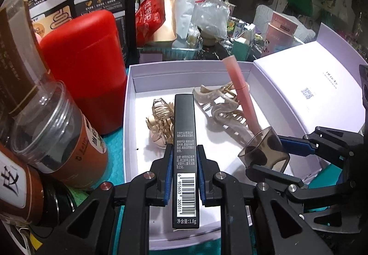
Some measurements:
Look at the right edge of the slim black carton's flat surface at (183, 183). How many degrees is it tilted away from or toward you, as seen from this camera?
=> toward by 1 degree
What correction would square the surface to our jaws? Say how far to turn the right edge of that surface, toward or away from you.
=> turn it away from me by 2 degrees
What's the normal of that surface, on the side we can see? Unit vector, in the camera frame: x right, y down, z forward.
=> [-0.02, -0.45, -0.89]
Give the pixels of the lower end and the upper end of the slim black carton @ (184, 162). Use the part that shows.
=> (185, 229) and (184, 93)
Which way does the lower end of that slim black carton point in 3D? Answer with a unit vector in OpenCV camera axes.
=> [0.01, 0.89, -0.46]
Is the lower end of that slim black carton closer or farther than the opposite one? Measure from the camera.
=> closer
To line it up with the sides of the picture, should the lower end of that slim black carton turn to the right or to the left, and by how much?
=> 0 degrees
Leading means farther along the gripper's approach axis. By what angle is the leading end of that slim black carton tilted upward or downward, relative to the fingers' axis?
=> up by 41 degrees
